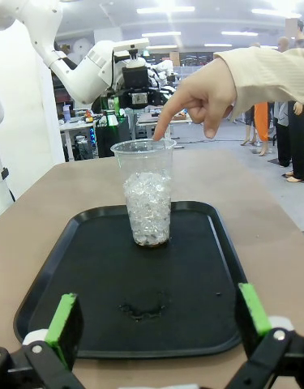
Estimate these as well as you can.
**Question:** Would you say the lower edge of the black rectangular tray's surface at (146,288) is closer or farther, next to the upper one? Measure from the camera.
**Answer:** closer

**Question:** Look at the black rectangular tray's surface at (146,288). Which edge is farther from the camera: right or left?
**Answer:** the left edge

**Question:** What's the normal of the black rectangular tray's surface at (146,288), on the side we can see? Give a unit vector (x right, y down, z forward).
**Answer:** x=-0.12, y=-0.92, z=-0.38

